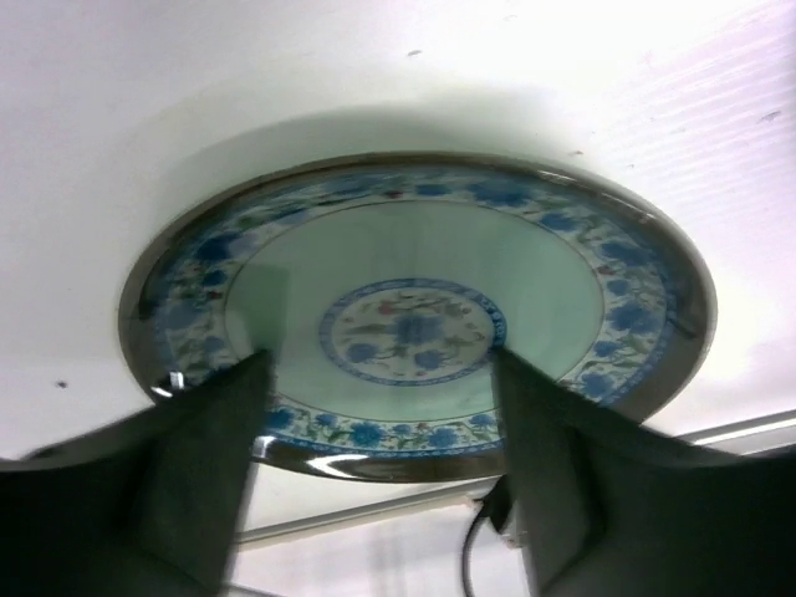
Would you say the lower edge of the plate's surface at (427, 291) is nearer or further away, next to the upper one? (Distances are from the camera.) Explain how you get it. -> Normal (right, down, forward): x=0.04, y=0.72, z=-0.69
Result: Further away
